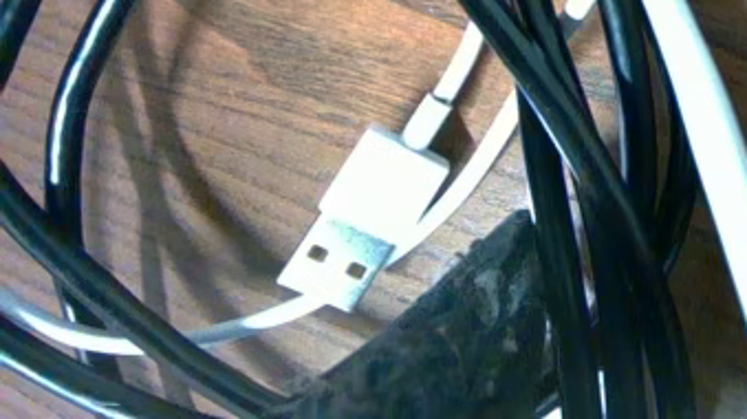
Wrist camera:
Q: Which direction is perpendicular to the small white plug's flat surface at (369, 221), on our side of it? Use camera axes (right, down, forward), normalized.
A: (-0.50, 0.23, -0.84)
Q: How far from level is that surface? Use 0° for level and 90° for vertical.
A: 9°.
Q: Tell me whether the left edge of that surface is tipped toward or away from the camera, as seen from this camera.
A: Away from the camera.
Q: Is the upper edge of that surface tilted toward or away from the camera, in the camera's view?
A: Toward the camera.
